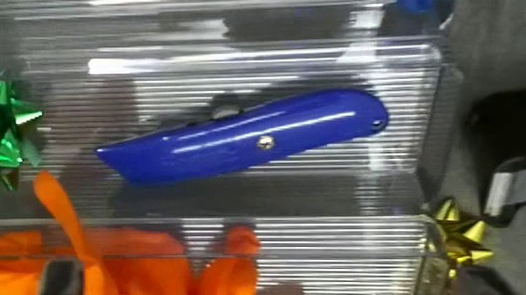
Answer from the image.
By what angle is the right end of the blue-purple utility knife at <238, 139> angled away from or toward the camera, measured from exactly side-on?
5 deg toward the camera

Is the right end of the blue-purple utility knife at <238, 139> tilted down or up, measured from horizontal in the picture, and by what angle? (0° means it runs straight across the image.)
14 deg up

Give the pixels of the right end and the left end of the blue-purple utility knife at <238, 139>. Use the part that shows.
<385, 101> and <100, 174>

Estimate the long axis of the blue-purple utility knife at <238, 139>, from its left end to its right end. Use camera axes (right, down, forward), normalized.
[0.97, -0.24, -0.06]

